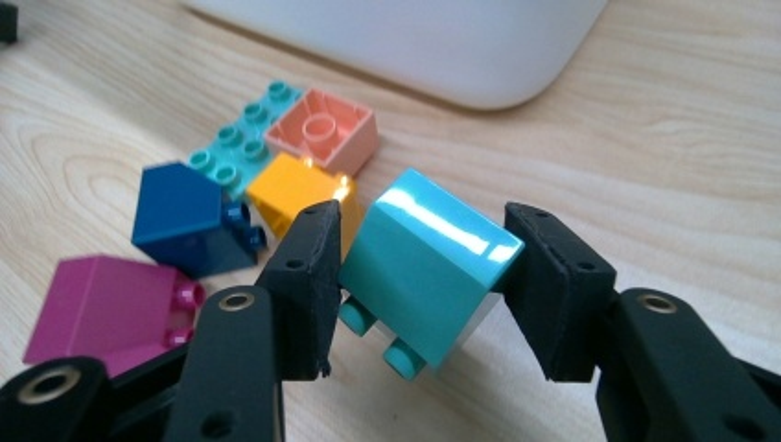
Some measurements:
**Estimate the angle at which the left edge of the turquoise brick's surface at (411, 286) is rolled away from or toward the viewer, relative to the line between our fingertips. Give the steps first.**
Normal (right, down, forward): [-0.48, 0.19, -0.86]
Line between the fingertips: [1.00, 0.01, 0.01]
Result: 29° away from the viewer

